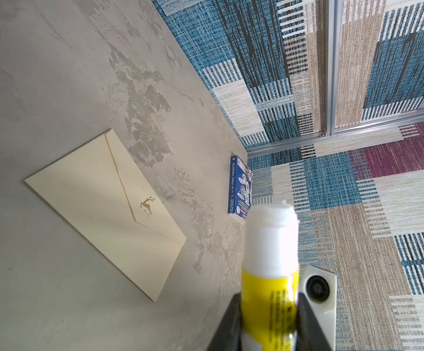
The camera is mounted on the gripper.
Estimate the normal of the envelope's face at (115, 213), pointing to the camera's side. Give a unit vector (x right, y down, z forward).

(0.87, -0.15, -0.46)

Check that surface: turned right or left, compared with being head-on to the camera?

Right.

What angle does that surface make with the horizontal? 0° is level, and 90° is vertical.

1 deg.

